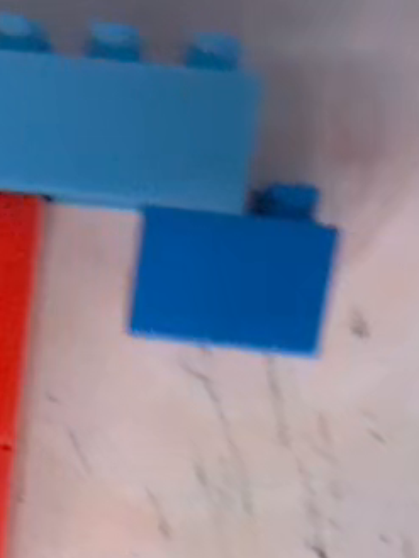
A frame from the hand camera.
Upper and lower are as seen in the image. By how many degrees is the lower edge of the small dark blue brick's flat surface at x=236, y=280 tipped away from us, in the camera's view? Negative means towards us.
0

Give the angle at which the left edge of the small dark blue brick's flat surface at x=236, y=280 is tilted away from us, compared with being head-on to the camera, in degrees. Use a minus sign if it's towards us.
-5

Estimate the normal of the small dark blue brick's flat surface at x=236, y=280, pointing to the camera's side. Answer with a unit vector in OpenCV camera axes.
x=0.06, y=0.00, z=-1.00

